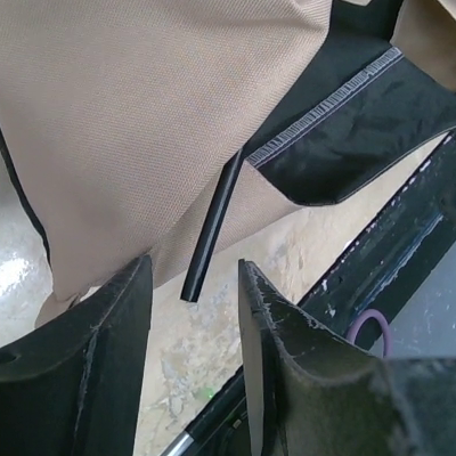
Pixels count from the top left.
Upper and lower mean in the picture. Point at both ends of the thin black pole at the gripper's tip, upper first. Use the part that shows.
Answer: (238,148) and (186,300)
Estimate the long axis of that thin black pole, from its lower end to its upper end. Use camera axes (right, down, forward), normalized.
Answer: [0.32, -0.95, 0.02]
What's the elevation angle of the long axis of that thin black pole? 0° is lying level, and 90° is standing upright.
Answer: 4 degrees
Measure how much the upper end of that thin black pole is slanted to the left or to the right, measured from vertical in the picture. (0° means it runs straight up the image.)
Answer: To the right by 19 degrees
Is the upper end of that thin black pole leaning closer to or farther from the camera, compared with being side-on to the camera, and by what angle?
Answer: Farther from the camera by 1 degree
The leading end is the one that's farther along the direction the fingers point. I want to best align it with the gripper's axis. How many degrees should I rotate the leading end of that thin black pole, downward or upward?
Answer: Turn it downward by 37 degrees
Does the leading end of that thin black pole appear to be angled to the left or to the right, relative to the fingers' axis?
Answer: To the right
